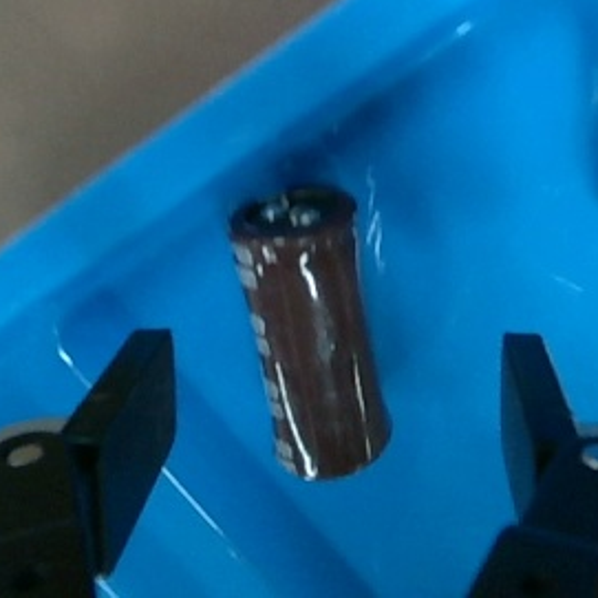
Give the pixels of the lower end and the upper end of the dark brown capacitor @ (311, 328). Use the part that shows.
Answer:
(338, 476) and (286, 190)
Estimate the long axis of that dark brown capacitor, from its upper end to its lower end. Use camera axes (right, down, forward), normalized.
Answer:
x=0.18, y=0.87, z=0.45
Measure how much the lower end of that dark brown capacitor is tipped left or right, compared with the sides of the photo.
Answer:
Right by 10 deg
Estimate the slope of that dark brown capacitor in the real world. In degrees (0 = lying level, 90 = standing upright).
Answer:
0 deg
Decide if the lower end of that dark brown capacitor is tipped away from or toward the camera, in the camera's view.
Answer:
Away
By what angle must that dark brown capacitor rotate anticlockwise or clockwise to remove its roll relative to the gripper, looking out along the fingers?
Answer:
Turn it clockwise by 7 deg
